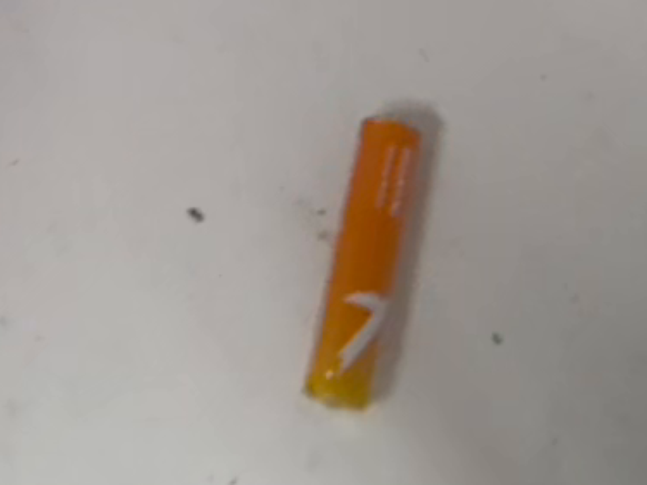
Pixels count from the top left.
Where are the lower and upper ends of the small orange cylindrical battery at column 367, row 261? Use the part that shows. column 336, row 407 and column 397, row 118
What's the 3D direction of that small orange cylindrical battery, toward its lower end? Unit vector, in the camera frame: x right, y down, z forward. x=-0.23, y=0.96, z=-0.18
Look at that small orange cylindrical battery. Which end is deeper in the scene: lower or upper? upper
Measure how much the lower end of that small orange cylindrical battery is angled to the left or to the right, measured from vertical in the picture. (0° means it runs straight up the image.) 12 degrees left
